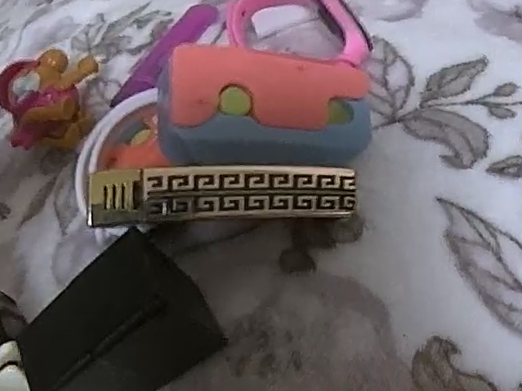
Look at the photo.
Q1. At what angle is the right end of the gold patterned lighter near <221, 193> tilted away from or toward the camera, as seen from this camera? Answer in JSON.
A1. {"direction": "away", "degrees": 10}

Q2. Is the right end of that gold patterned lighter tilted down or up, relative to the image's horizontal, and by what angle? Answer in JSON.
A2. {"direction": "up", "degrees": 1}

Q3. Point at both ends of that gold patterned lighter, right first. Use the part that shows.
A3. <356, 196> and <88, 199>

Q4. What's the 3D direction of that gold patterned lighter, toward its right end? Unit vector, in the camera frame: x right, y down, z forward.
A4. [0.97, 0.02, 0.24]

